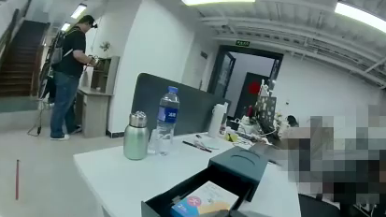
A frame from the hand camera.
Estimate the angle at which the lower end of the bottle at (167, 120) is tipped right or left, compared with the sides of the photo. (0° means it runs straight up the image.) left by 7 deg
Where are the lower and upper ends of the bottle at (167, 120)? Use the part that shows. (163, 154) and (172, 86)
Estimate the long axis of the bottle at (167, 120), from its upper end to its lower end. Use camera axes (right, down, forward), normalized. (-0.18, 0.98, 0.06)
